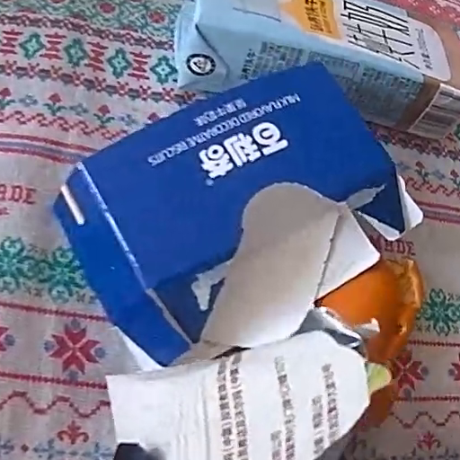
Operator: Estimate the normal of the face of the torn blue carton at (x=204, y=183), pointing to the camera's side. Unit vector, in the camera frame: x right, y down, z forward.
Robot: (0.14, -0.55, -0.82)
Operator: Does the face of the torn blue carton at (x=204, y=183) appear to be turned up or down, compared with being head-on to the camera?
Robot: Up.
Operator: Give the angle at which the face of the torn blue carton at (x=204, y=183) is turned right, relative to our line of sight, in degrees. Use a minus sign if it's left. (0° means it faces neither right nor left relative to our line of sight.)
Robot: 7
